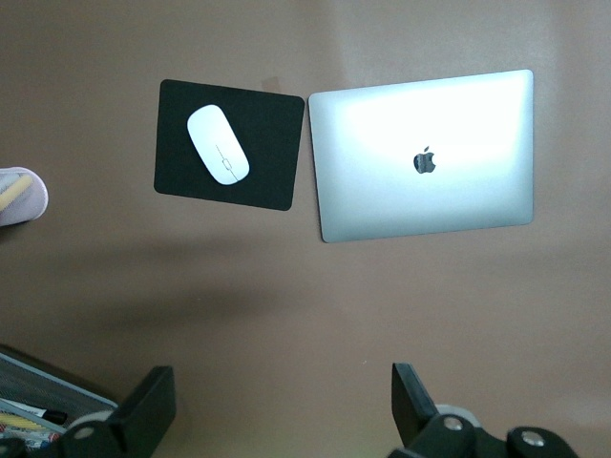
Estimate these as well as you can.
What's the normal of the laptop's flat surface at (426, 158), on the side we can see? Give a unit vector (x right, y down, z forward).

x=-0.04, y=0.17, z=-0.98

